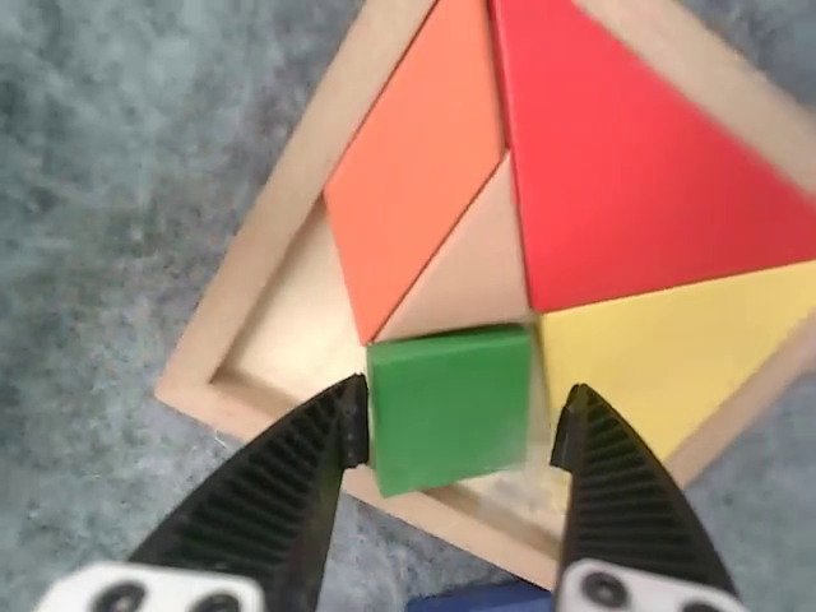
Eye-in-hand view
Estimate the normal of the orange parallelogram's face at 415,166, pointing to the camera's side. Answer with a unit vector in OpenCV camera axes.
(-0.05, 0.37, -0.93)
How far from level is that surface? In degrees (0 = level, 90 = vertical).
4°
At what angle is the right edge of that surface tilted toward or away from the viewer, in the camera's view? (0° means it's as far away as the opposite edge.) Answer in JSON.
{"direction": "toward", "degrees": 2}
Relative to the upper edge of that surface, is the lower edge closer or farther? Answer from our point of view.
farther
